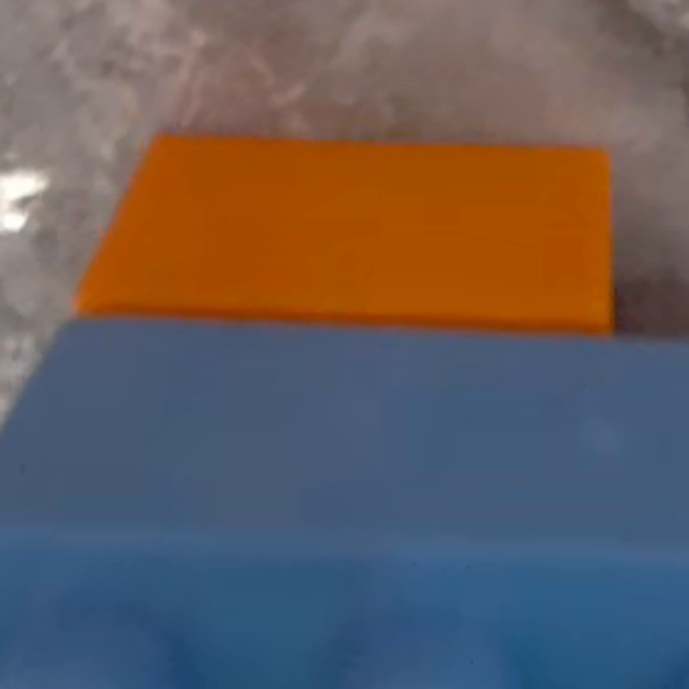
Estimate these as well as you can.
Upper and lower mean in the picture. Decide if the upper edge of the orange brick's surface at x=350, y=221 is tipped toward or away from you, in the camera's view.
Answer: away from me
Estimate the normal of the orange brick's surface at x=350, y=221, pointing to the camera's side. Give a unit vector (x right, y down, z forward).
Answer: x=-0.01, y=-0.79, z=-0.61
